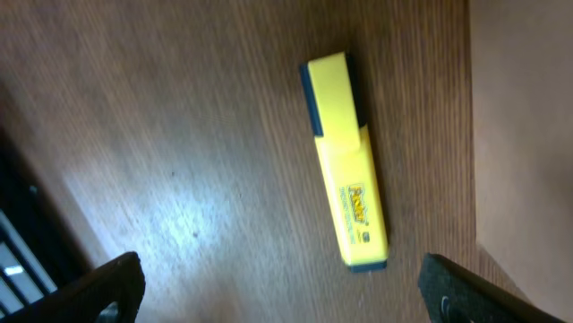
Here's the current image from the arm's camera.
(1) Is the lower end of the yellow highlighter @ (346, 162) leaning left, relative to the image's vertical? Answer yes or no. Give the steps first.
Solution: Ends: lower (370, 271); upper (322, 57)
Result: no
